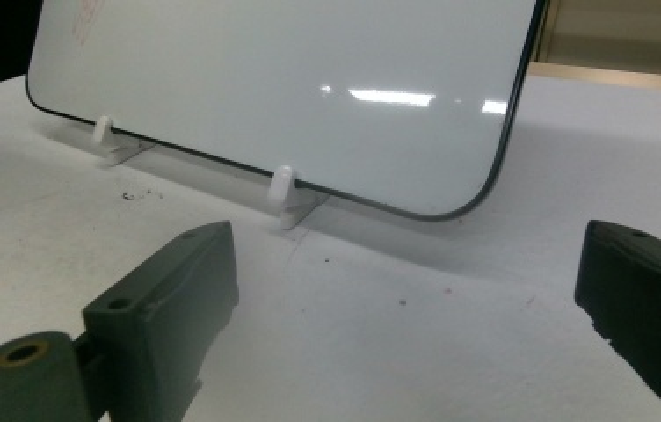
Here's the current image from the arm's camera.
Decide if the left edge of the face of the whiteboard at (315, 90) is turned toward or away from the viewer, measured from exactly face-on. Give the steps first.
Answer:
Normal (right, down, forward): [-0.49, -0.05, -0.87]
Result: away from the viewer
